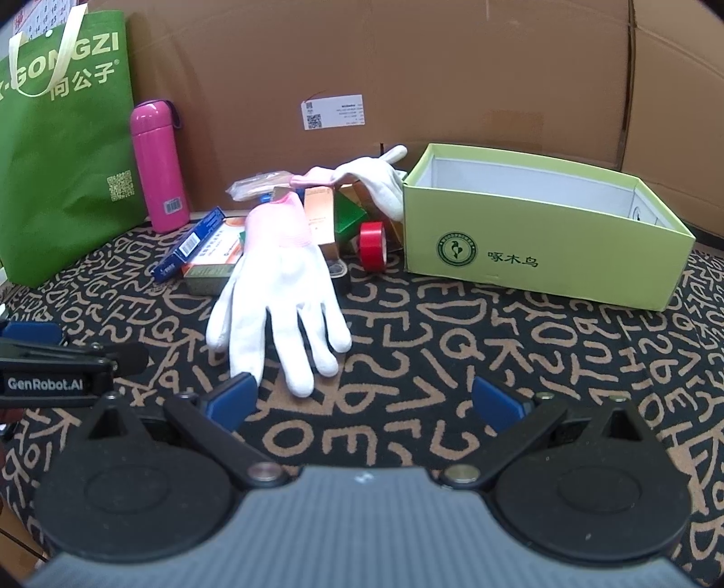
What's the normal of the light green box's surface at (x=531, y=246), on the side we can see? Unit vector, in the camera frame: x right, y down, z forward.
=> x=-0.32, y=0.58, z=-0.75
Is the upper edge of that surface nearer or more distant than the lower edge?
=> Nearer.
